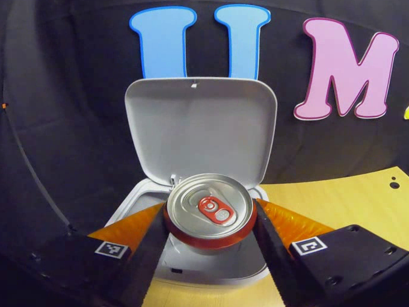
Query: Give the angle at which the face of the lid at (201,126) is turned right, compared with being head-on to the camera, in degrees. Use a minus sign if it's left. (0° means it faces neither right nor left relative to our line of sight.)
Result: -10
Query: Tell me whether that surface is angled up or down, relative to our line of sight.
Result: Down.
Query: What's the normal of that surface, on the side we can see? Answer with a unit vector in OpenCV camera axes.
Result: [-0.14, 0.62, -0.77]
